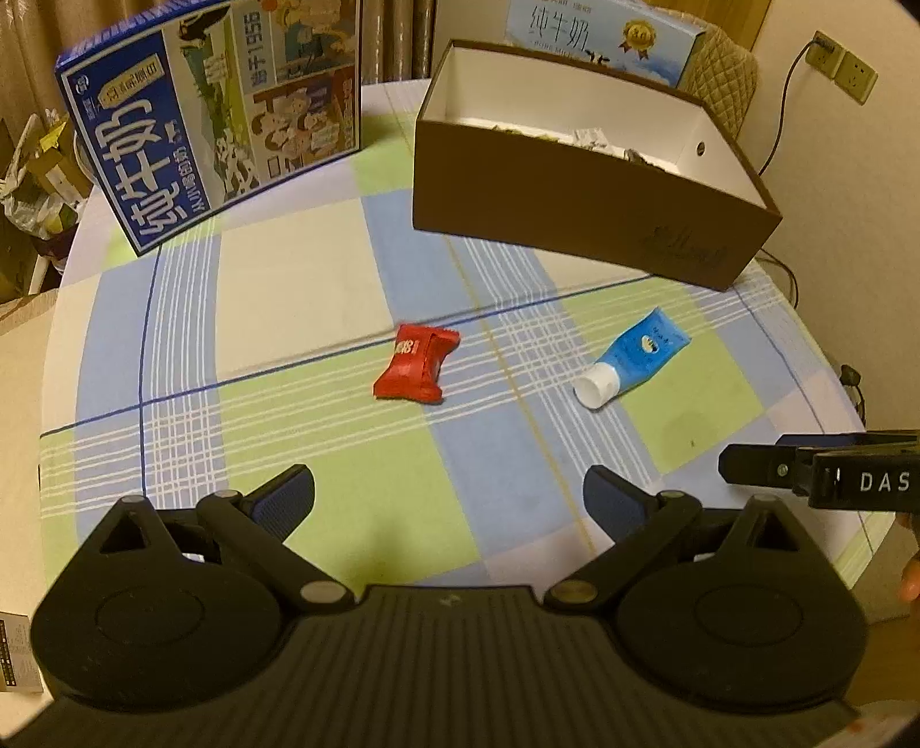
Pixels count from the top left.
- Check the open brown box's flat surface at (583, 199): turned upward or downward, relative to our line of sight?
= Down.
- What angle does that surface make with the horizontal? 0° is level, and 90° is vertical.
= 88 degrees.
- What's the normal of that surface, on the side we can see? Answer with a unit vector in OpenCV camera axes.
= (-0.11, 0.88, -0.46)
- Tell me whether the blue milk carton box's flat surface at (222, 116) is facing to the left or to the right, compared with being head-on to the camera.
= Right.
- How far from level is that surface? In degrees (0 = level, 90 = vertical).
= 88 degrees.
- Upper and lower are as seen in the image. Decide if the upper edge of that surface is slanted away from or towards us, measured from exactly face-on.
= Towards.
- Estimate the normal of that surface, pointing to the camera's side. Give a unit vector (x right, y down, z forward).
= (0.63, 0.72, -0.29)
